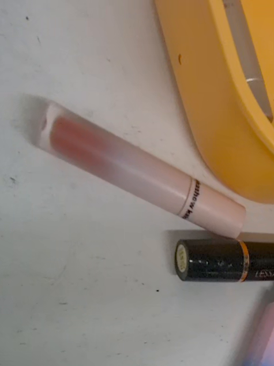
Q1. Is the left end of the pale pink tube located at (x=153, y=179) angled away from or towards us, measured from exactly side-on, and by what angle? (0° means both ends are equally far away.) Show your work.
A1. Ends: left (x=42, y=121); right (x=242, y=227)
Axis, right to left (right, down, forward): x=-0.92, y=-0.40, z=-0.06
Result: 5° towards us

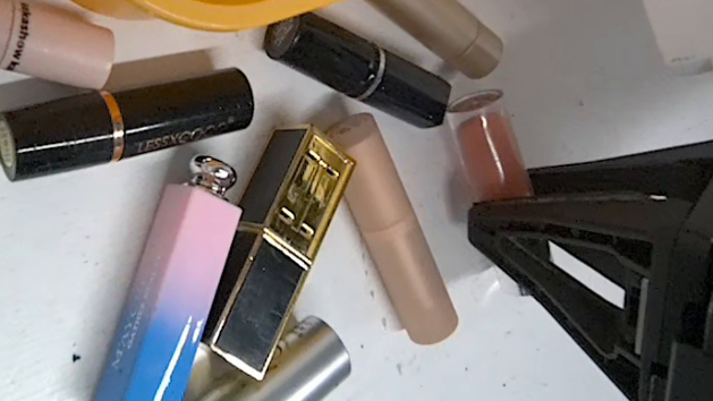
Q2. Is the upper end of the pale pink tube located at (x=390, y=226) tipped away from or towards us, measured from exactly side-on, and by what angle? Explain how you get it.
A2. Ends: upper (x=351, y=116); lower (x=432, y=343)
Axis, lower to upper (right, down, forward): x=-0.33, y=-0.87, z=-0.36
Result: 24° towards us

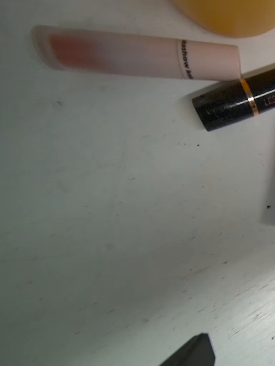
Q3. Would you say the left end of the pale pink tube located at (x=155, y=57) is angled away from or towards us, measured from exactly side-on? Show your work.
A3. Ends: left (x=36, y=47); right (x=240, y=65)
Axis, right to left (right, down, forward): x=-0.90, y=0.05, z=0.44
Result: away from us

